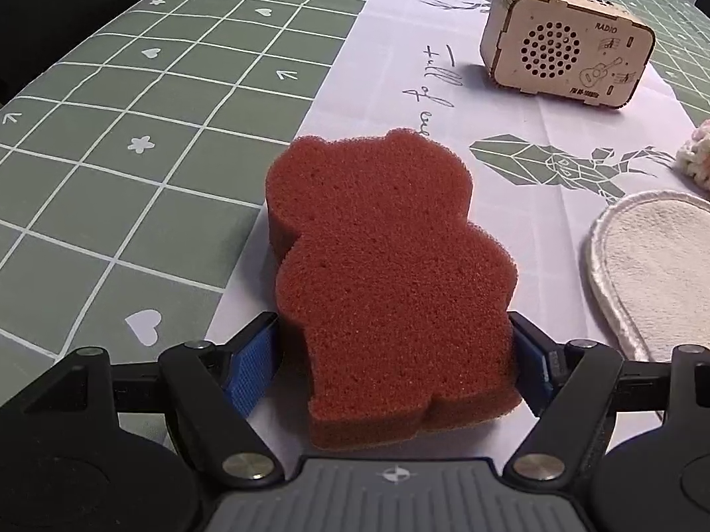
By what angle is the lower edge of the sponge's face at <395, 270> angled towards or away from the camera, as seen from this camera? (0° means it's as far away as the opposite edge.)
37° towards
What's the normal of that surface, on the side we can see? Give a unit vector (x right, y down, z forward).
(0.01, -0.61, -0.79)
